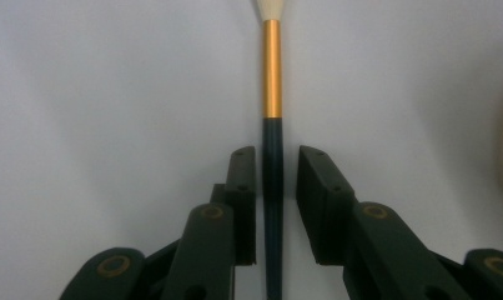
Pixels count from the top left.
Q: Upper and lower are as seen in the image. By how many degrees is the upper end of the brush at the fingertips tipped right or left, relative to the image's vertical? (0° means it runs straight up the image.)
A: left by 1 degree
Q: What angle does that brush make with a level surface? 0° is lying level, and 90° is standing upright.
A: 1 degree
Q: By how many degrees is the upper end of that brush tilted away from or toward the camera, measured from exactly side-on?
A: toward the camera by 7 degrees
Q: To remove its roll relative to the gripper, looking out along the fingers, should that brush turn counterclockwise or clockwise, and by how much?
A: turn it clockwise by 1 degree
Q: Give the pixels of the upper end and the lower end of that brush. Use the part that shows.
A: 270,0 and 273,299
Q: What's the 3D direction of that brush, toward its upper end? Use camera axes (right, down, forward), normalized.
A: (-0.02, -1.00, -0.09)
